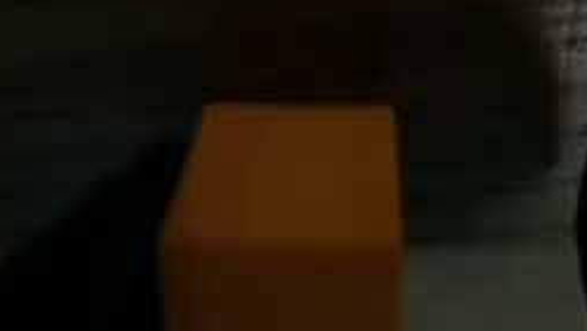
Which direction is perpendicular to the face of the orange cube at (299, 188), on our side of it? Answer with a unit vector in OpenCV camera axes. x=-0.05, y=-0.79, z=-0.62
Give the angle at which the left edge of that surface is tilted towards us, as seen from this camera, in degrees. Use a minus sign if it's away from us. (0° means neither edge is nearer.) -4
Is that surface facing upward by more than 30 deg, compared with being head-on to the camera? Yes.
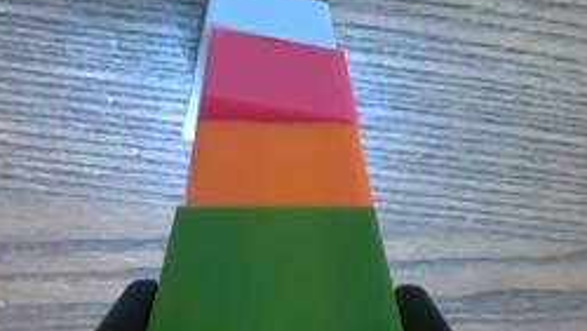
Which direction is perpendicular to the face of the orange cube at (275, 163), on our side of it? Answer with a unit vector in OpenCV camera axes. x=0.04, y=-0.82, z=-0.57
